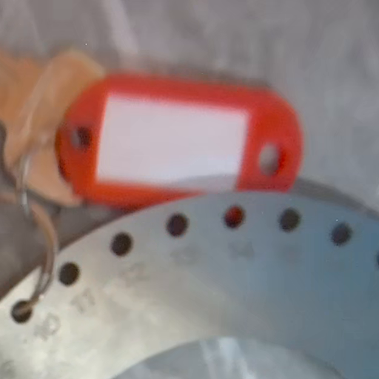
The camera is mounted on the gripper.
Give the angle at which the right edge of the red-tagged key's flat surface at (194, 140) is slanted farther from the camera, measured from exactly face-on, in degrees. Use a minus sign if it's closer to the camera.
32
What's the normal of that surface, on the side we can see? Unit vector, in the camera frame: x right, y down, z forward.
x=0.53, y=-0.06, z=-0.85
